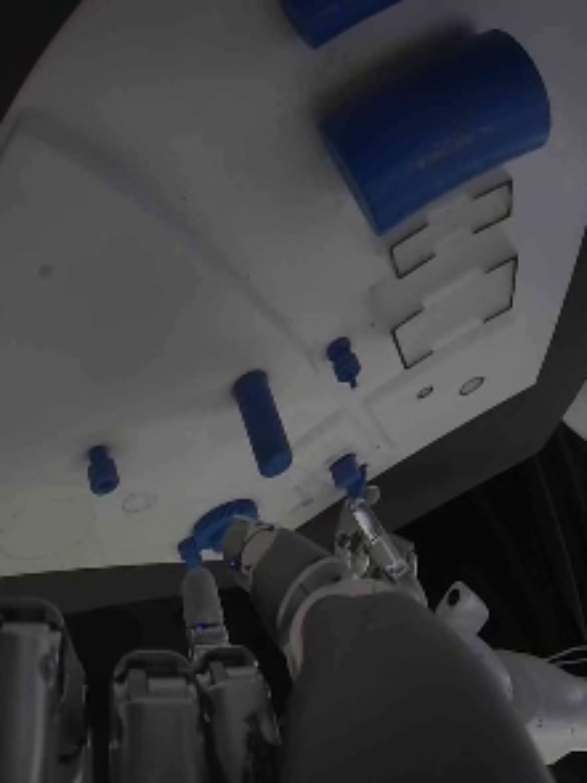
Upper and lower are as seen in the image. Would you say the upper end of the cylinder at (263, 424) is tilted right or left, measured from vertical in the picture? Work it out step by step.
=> Ends: upper (245, 374); lower (280, 473)
Result: left
